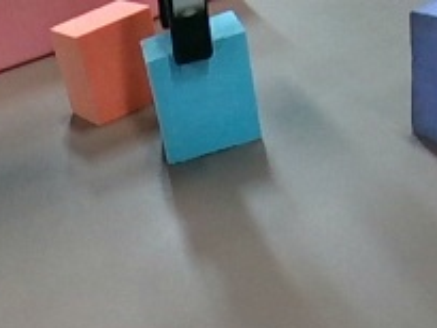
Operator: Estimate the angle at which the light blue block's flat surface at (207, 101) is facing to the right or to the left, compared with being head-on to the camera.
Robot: to the right by 7°
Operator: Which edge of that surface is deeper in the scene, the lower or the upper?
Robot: the lower edge
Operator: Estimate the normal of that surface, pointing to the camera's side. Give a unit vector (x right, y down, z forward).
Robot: x=0.13, y=0.35, z=-0.93
